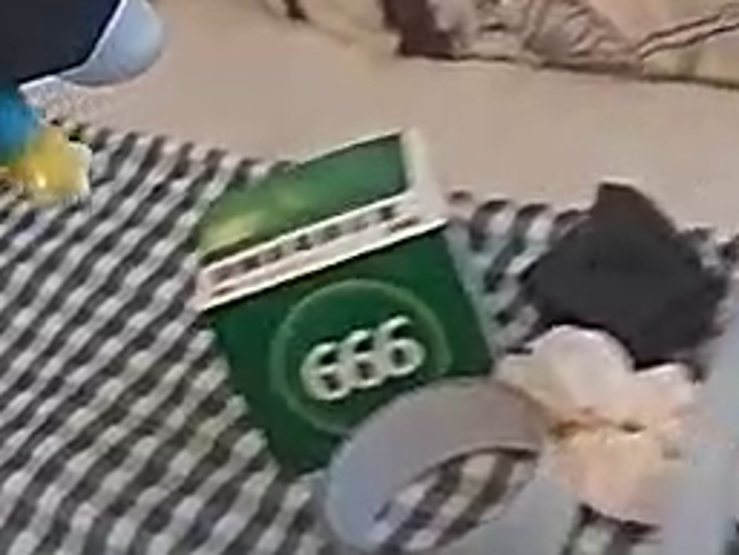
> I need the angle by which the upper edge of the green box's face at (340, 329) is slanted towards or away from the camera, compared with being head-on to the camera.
towards the camera by 28°
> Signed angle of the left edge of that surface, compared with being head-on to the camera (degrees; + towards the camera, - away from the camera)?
2
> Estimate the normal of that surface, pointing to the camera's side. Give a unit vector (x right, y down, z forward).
[0.05, 0.45, -0.89]
